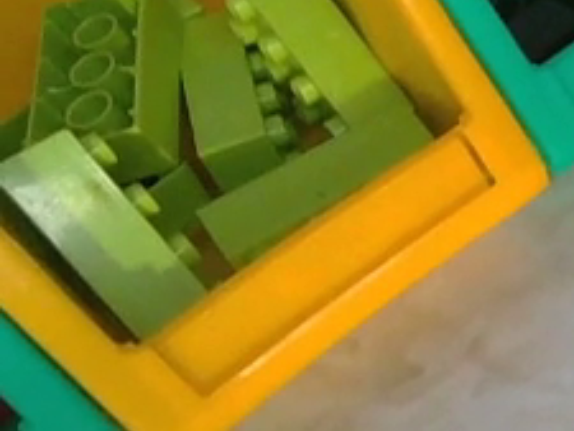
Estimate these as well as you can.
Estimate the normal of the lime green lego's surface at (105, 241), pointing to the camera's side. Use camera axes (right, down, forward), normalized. (0.16, -0.04, -0.99)
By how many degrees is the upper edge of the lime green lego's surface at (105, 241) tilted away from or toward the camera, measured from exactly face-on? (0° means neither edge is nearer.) away by 1 degree
